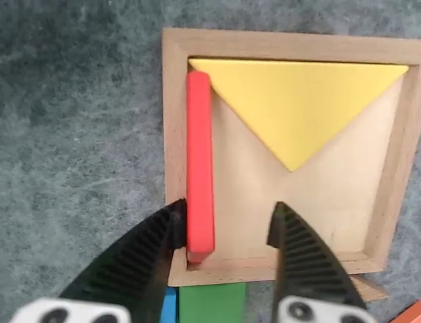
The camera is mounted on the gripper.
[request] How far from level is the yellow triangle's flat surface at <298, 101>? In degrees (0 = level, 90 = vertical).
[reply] 3°.
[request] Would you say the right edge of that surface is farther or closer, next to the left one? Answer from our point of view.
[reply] Farther.
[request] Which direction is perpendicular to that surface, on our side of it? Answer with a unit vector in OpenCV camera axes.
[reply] (0.19, 0.27, -0.95)
